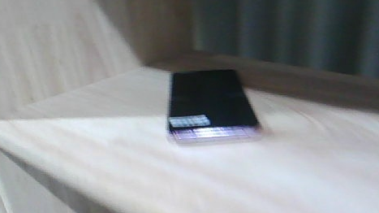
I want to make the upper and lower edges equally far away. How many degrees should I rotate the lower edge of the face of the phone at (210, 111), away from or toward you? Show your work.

Normal (right, down, forward): [-0.08, -0.92, -0.37]
Result: Turn it 67 degrees away from me

